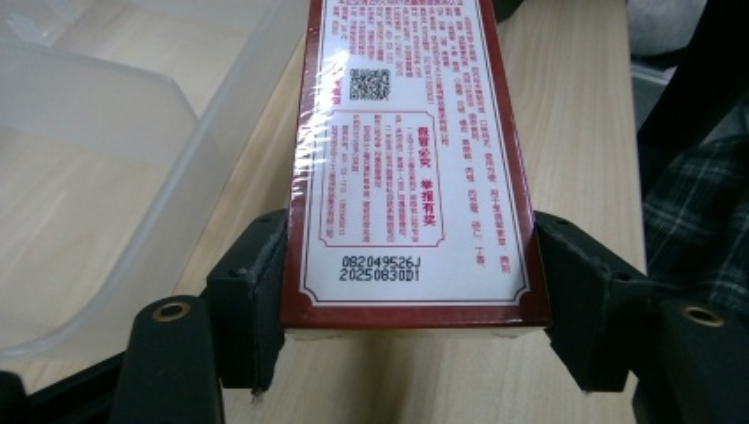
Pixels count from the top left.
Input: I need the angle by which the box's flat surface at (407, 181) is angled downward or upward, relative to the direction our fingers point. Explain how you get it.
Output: Normal (right, down, forward): x=0.00, y=-0.40, z=-0.92
Fingers: x=0.00, y=-0.32, z=0.95
Result: up by 42°
